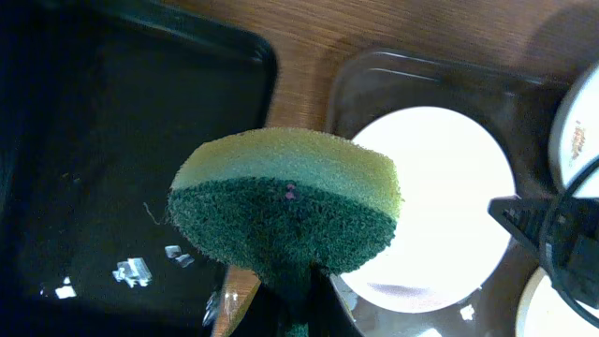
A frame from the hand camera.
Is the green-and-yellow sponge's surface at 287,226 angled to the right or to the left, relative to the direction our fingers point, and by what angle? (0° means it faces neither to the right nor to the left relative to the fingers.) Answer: To the left by 2 degrees
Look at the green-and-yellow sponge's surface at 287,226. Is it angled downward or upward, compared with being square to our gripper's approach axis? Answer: Downward
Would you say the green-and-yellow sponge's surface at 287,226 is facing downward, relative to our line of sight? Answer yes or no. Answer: Yes
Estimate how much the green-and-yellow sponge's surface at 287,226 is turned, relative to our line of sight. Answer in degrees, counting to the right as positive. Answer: -6
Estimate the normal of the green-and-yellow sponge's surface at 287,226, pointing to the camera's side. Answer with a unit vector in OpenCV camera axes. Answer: [-0.04, 0.62, -0.78]
